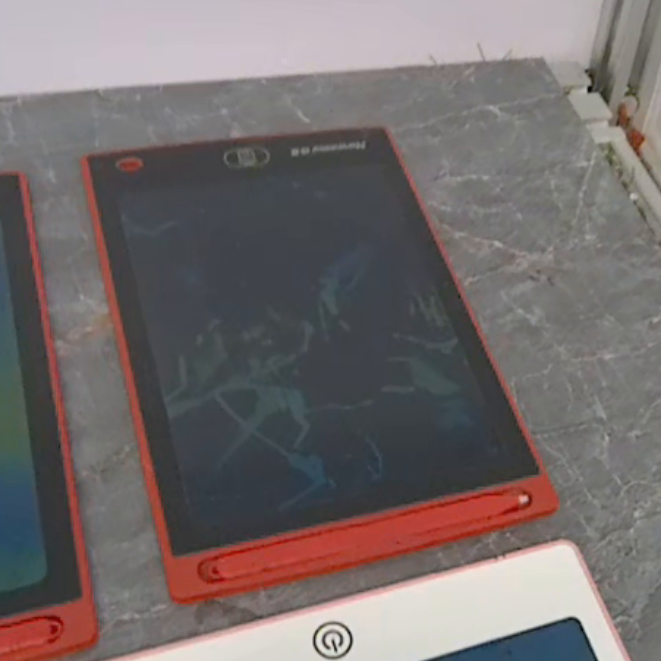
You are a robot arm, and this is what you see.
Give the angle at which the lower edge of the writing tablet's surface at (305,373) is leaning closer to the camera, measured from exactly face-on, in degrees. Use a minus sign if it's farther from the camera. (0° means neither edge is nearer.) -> 44
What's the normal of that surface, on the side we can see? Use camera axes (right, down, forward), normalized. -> [0.05, -0.72, -0.69]
